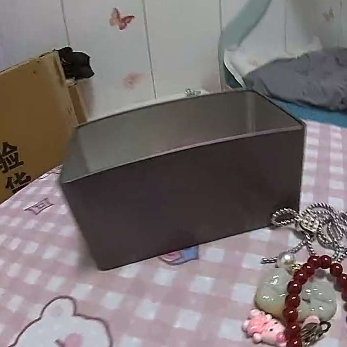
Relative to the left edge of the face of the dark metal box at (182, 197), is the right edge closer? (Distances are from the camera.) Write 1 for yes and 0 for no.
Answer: 0
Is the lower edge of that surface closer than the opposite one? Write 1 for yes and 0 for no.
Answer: 0
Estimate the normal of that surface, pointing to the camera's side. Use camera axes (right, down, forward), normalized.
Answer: [0.17, 0.47, -0.87]
